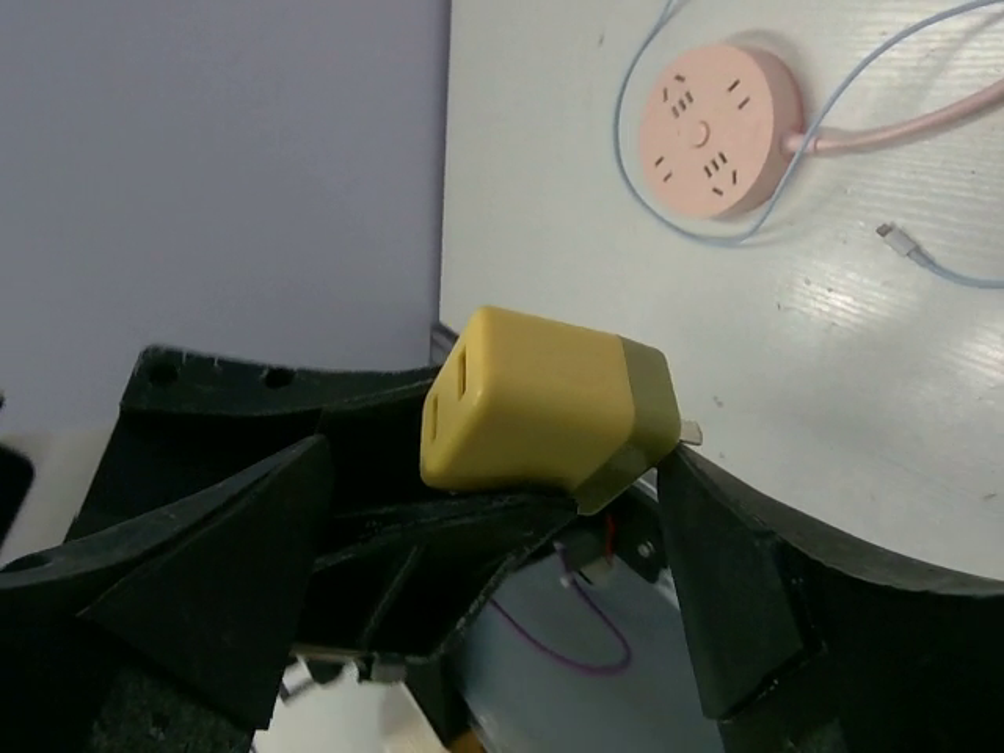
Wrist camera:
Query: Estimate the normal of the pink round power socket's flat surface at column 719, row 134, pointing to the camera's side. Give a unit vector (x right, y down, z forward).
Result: (-0.82, 0.21, -0.54)
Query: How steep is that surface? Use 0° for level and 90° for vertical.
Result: 1°.
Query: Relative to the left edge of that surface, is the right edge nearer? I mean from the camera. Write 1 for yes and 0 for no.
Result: 1
